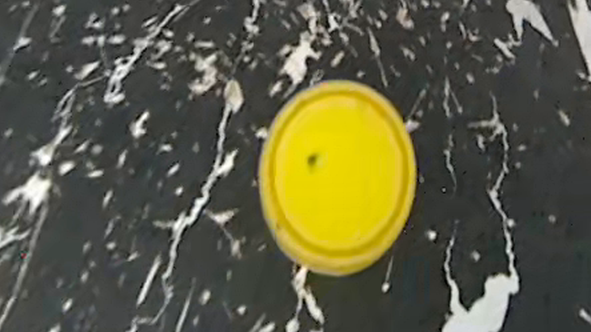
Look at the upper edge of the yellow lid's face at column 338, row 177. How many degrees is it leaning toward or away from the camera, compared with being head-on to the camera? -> 3 deg away from the camera
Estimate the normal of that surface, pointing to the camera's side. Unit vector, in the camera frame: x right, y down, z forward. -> [-0.01, -0.07, -1.00]
